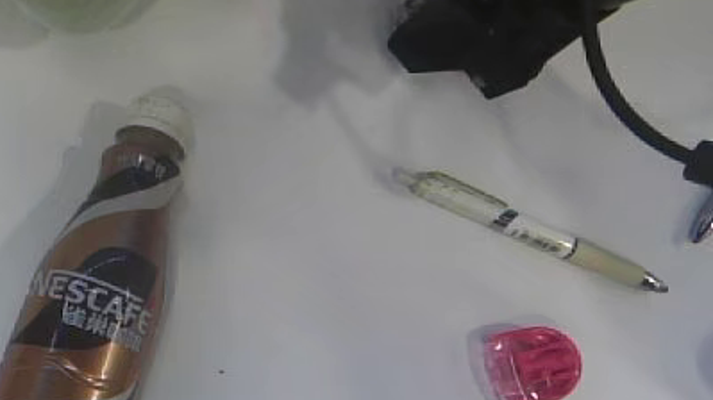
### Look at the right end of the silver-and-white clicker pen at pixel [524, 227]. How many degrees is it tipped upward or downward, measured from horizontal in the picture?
24 degrees downward

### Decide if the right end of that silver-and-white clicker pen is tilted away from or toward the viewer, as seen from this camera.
Away from the viewer

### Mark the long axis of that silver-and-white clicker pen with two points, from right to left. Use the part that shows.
[667, 292] and [395, 169]

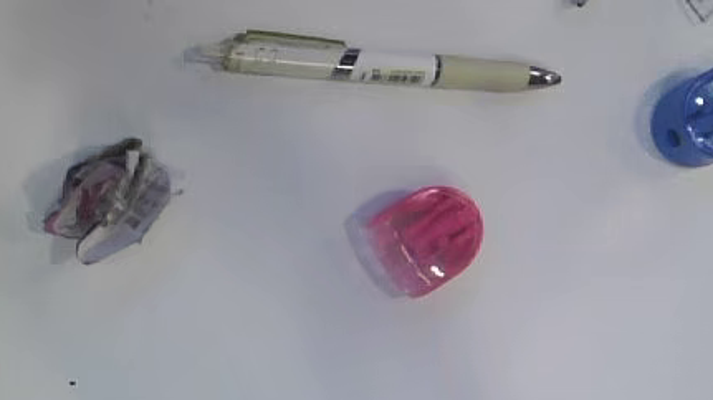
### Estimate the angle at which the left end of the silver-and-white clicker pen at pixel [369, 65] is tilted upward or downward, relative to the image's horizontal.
6 degrees upward

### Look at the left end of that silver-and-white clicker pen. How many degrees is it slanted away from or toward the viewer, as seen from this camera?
18 degrees toward the viewer

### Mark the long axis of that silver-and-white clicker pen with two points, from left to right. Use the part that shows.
[189, 46] and [559, 84]

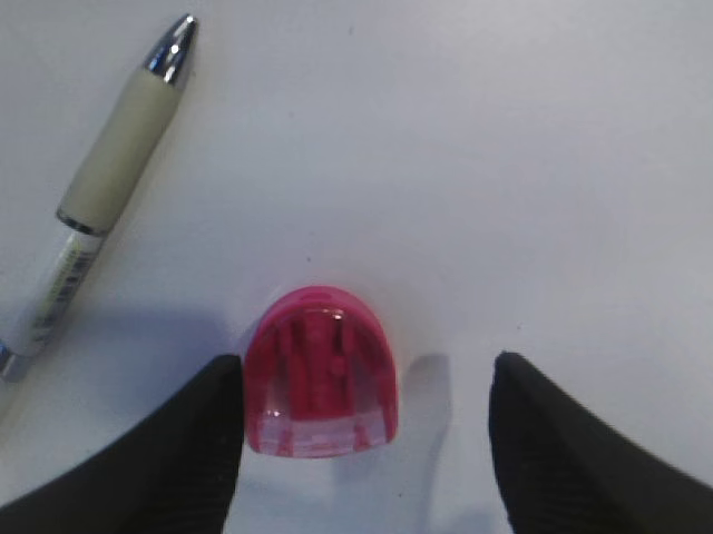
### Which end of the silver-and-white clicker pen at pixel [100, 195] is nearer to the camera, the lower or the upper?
The upper end

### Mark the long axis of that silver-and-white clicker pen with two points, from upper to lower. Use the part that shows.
[191, 15] and [2, 389]

